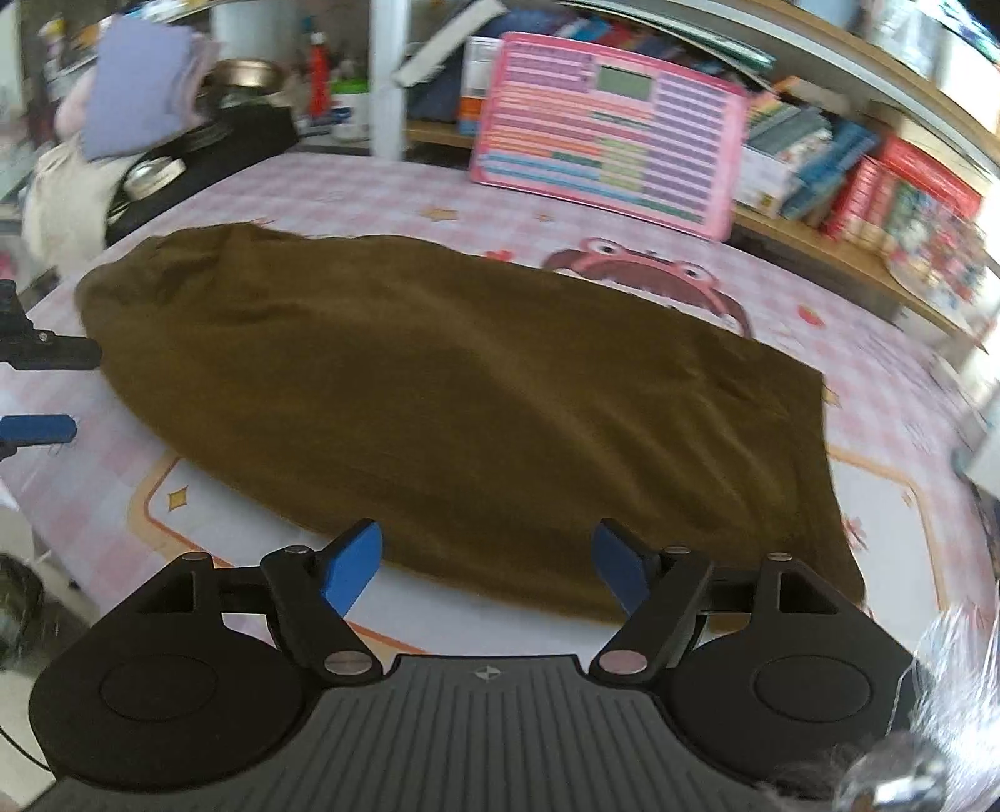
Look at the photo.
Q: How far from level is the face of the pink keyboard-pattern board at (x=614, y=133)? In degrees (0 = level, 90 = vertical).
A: 64 deg.
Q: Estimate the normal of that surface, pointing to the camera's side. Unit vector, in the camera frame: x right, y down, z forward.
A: (-0.16, 0.31, -0.94)
